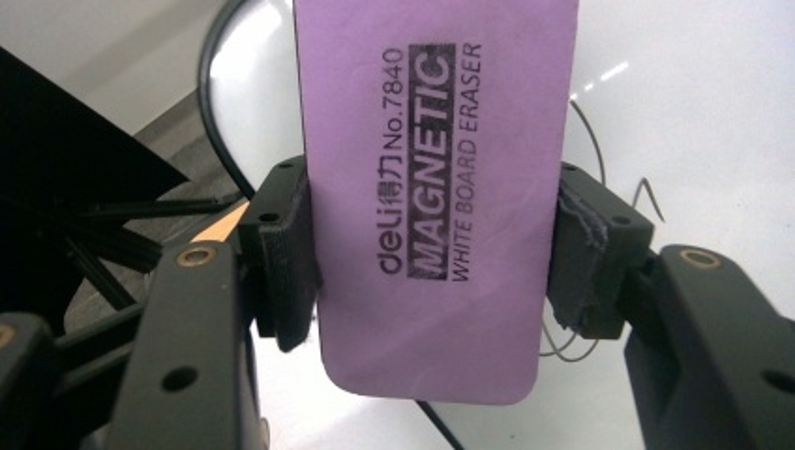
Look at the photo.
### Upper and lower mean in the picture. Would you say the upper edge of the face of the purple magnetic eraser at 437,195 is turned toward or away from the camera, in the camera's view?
Toward.

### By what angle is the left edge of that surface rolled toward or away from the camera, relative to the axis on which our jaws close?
6 degrees away.

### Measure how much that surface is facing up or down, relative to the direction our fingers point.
1 degree down.

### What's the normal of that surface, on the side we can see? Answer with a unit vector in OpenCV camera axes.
[-0.11, 0.31, -0.95]

